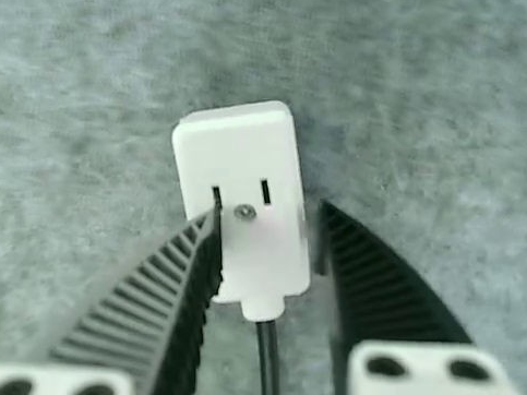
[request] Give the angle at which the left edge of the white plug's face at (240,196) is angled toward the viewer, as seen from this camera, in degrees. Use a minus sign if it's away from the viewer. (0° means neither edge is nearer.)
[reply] -5
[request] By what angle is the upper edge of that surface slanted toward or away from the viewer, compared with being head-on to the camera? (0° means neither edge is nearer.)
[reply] toward by 18°
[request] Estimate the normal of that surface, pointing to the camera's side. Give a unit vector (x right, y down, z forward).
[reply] x=-0.04, y=0.30, z=-0.95
